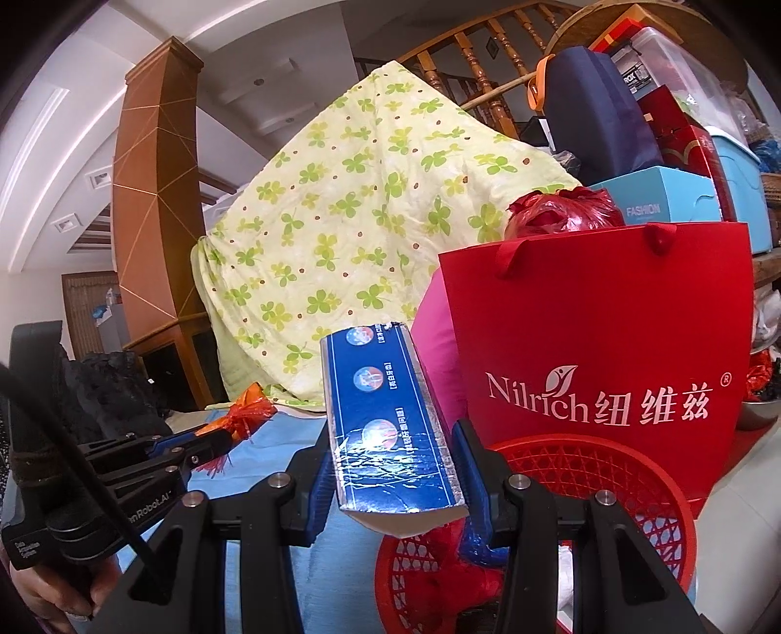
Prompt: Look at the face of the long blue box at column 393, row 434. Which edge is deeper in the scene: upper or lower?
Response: Upper.

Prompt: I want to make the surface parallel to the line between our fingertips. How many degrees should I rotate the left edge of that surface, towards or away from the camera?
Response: Turn it towards the camera by 3 deg.

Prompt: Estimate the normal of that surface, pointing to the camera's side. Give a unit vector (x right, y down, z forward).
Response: [-0.06, -0.74, -0.67]

